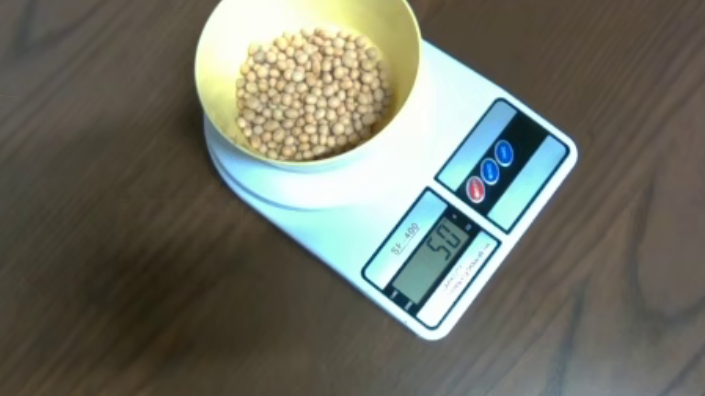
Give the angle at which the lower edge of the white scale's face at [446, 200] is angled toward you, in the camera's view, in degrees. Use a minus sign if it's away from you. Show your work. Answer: Normal (right, down, forward): x=0.01, y=-0.28, z=-0.96
Result: 16
